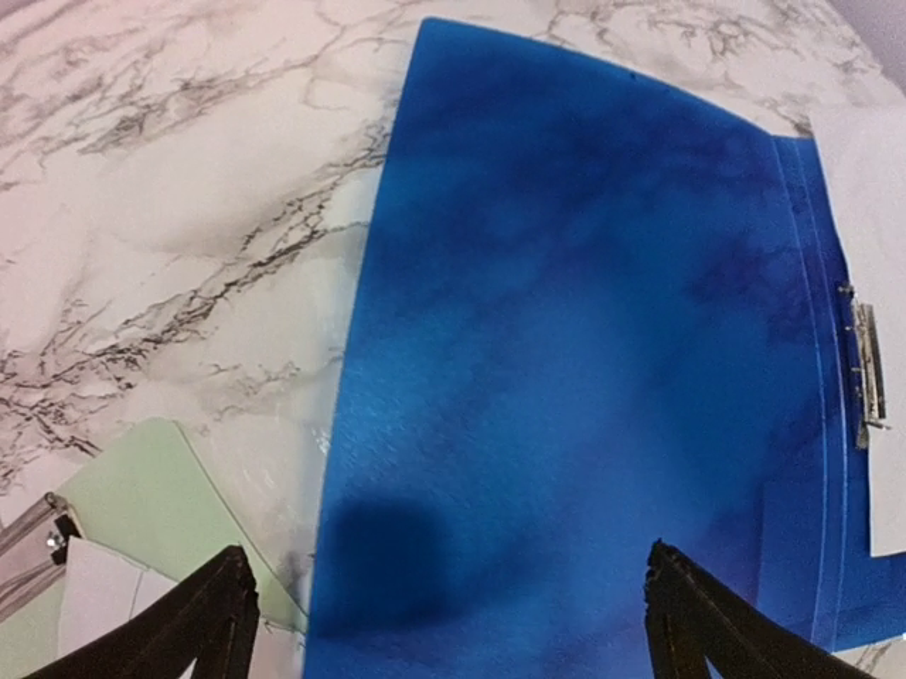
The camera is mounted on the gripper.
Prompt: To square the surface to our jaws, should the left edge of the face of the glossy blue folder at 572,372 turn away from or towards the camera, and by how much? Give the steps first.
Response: Normal (right, down, forward): [0.14, -0.29, -0.95]
Line between the fingertips: [1.00, 0.00, 0.01]
Result: turn it away from the camera by 8°

